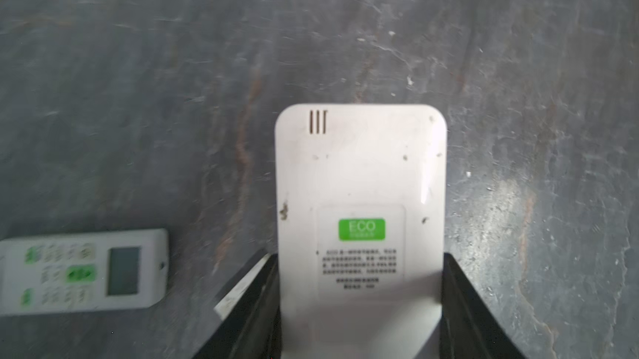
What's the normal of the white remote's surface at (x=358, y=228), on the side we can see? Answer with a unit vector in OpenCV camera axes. [-0.15, 0.26, -0.95]
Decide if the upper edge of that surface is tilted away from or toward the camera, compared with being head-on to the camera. toward
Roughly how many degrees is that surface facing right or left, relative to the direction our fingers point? 0 deg
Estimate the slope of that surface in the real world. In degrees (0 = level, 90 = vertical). 12 deg
